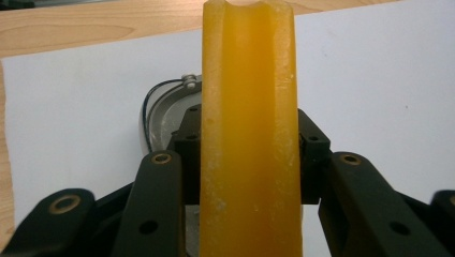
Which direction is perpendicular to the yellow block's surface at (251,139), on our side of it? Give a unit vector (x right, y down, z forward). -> x=0.00, y=-0.15, z=-0.99
